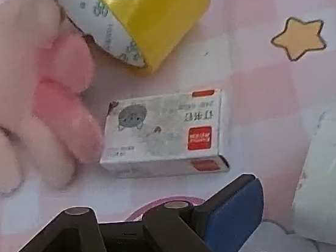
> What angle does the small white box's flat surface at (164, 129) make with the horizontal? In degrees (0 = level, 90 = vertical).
2 deg
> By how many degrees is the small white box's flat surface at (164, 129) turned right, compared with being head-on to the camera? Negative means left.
-27
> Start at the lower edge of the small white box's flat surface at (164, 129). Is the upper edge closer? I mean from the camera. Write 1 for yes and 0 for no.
0
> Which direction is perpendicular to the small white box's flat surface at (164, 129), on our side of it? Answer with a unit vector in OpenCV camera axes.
x=-0.39, y=-0.45, z=-0.80
